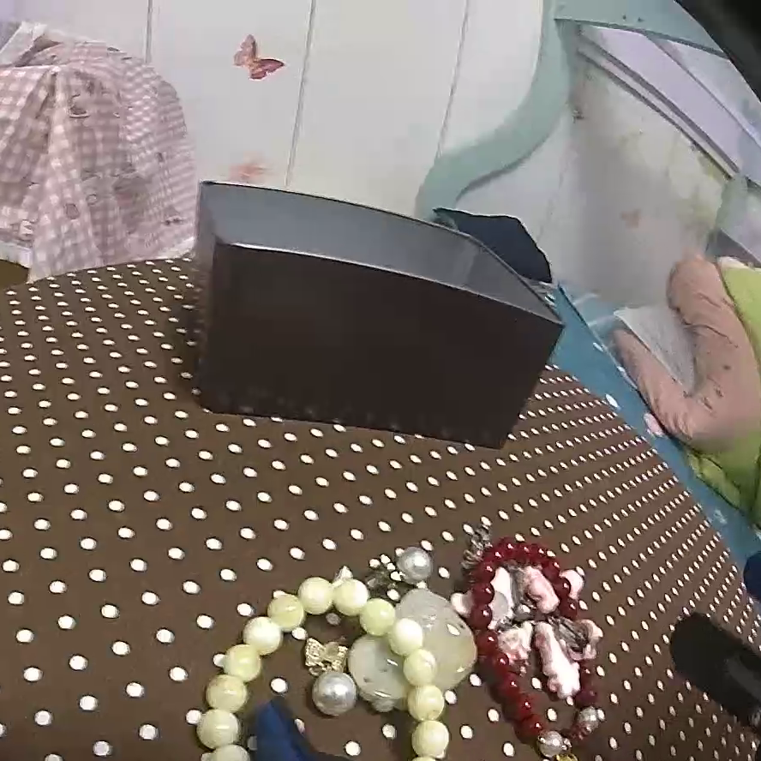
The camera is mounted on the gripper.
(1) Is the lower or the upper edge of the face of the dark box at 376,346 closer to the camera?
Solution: Upper
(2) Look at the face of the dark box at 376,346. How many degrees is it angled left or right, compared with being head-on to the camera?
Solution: 19 deg right
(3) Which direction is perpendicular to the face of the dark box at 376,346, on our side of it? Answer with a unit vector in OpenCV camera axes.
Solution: (0.27, 0.58, -0.77)
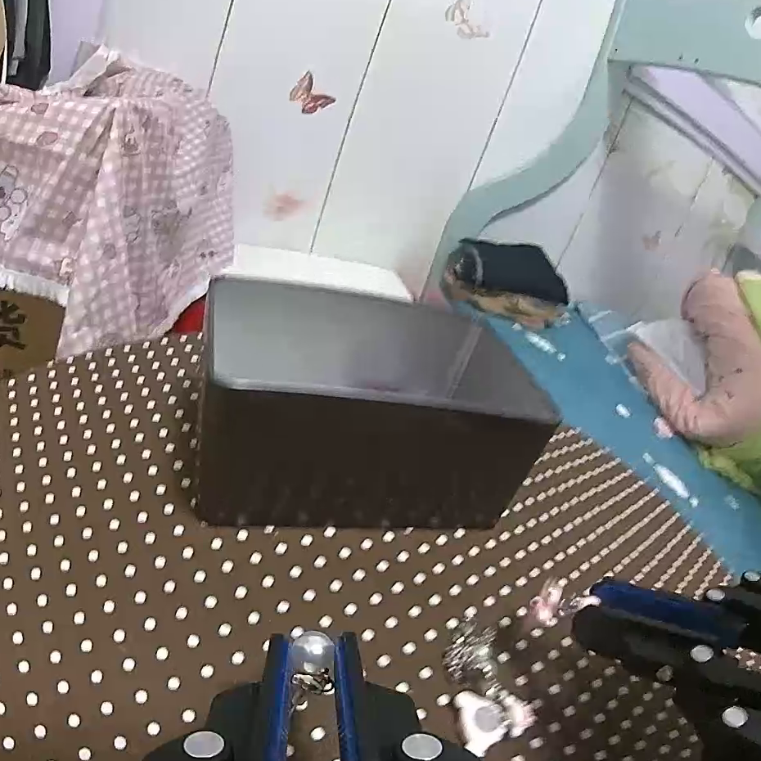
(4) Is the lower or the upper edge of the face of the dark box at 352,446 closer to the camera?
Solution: Upper
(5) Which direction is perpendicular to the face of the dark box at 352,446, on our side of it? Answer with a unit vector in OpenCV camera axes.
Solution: (0.25, 0.56, -0.79)
